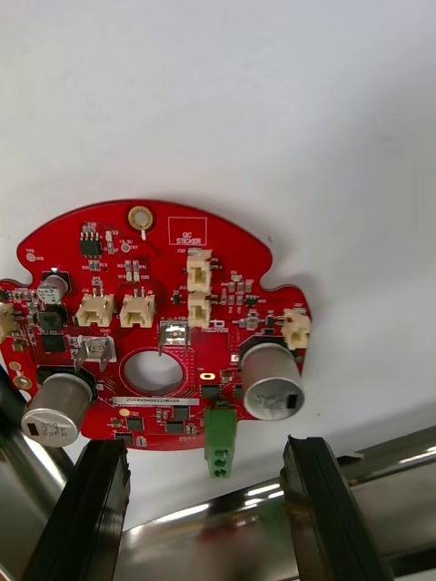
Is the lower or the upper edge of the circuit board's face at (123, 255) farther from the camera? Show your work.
Normal (right, down, forward): [0.02, 0.50, -0.87]
Result: the lower edge
